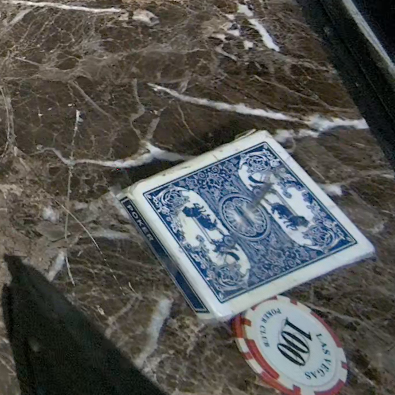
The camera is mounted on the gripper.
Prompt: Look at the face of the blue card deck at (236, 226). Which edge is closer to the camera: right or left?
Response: left

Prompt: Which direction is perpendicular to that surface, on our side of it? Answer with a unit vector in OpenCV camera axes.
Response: x=0.50, y=-0.27, z=-0.82

